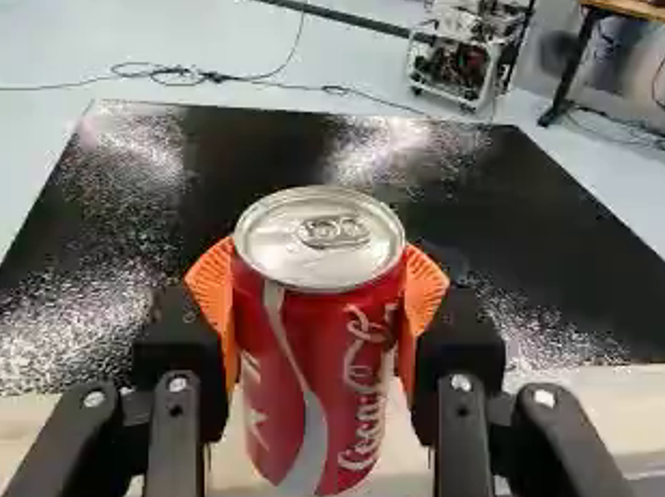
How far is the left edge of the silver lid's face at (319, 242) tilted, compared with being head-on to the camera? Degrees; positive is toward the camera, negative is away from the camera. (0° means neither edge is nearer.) 4
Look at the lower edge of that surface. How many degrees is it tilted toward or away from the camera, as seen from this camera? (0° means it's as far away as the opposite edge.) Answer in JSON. {"direction": "toward", "degrees": 49}
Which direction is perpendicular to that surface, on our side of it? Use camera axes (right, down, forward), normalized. x=0.06, y=-0.75, z=-0.66
